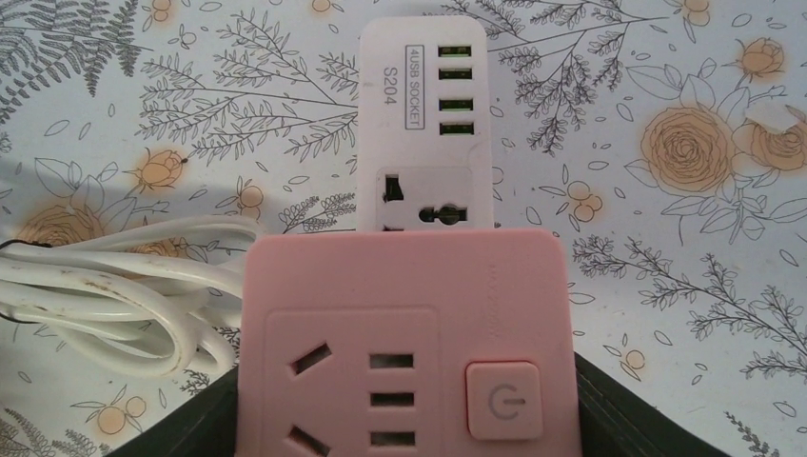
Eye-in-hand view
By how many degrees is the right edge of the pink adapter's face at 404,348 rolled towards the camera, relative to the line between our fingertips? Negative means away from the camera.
0
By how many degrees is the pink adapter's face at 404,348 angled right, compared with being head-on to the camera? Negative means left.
-2
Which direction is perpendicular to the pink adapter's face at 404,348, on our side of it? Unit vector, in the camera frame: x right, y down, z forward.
(-0.04, -0.15, -0.99)
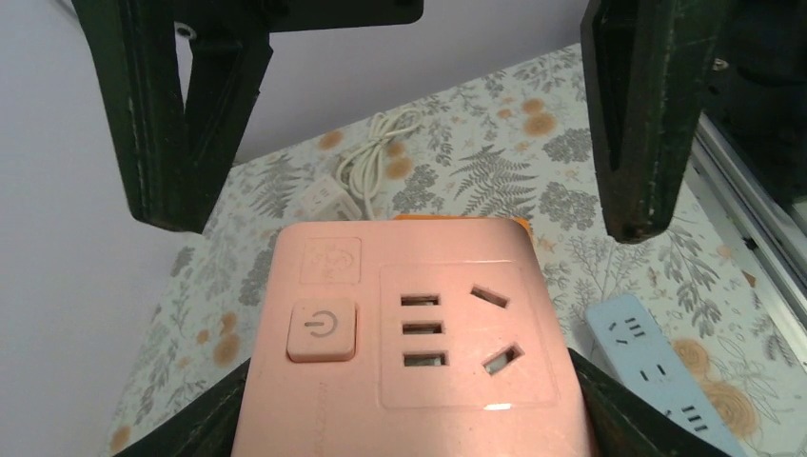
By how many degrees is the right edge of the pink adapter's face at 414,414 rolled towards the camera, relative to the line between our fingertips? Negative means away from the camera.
-3
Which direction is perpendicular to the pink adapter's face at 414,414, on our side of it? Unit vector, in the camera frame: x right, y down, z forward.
(0.02, -0.69, -0.72)
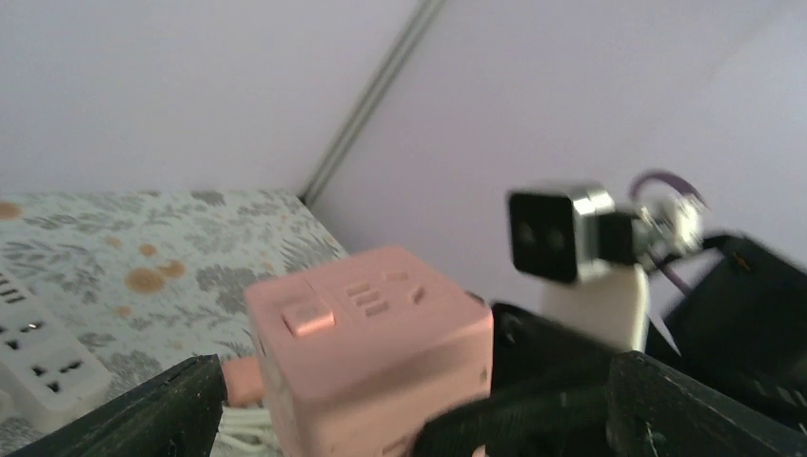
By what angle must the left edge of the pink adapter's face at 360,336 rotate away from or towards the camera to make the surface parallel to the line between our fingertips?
turn it towards the camera by 1 degree
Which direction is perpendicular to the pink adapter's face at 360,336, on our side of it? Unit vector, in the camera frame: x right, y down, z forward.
(-0.04, -0.88, -0.48)
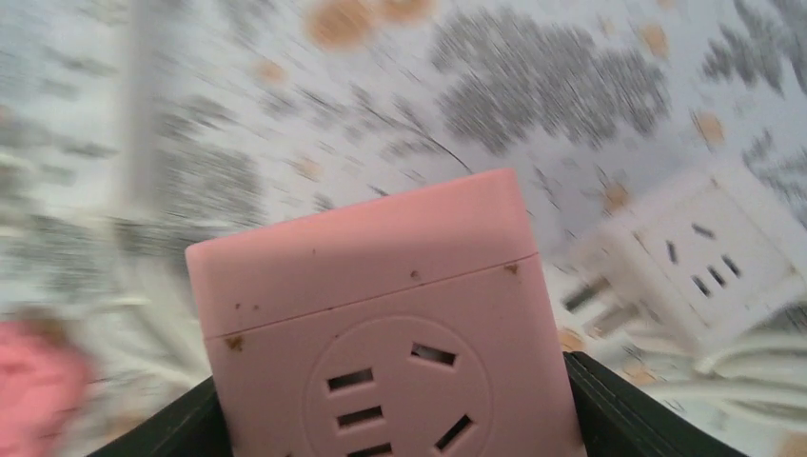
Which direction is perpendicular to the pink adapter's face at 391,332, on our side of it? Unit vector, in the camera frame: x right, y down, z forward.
(0.04, 0.00, -1.00)
